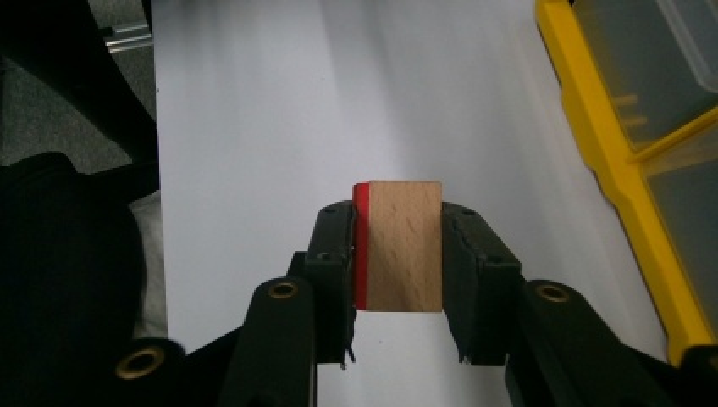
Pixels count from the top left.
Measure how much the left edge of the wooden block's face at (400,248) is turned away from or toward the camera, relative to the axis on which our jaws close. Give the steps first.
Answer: Normal (right, down, forward): x=-0.02, y=-0.17, z=-0.99
Line between the fingertips: x=1.00, y=0.01, z=0.01
Result: 2 degrees away
